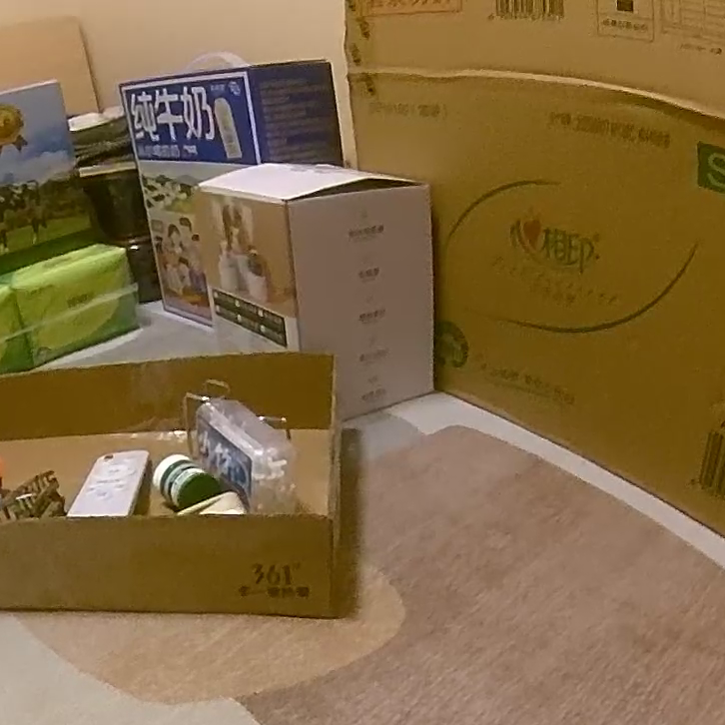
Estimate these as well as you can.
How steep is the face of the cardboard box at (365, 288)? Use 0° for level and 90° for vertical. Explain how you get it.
Normal (right, down, forward): x=0.62, y=0.28, z=-0.73
Up: x=-0.01, y=-0.92, z=-0.39
Result: 89 degrees

